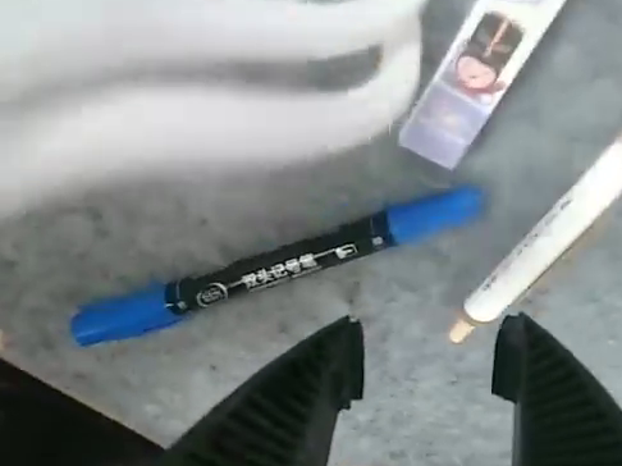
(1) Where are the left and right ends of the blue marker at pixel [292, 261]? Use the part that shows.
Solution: [72, 336] and [484, 196]
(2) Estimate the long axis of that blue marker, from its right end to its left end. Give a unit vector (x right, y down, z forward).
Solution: [-0.86, 0.31, 0.41]
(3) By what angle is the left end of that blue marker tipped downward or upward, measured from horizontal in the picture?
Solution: down by 19°
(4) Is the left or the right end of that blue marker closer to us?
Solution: right
